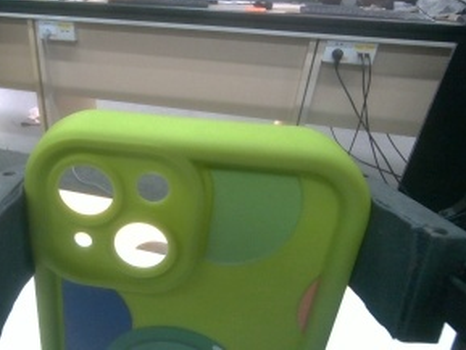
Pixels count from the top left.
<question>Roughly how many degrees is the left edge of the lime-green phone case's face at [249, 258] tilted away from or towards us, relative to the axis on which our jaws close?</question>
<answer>5° away.</answer>
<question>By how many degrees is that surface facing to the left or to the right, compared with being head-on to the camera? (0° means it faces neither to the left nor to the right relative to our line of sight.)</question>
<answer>11° right.</answer>
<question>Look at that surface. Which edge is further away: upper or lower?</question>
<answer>Lower.</answer>
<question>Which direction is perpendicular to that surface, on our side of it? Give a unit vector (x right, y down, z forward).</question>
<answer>[0.13, 0.34, -0.93]</answer>
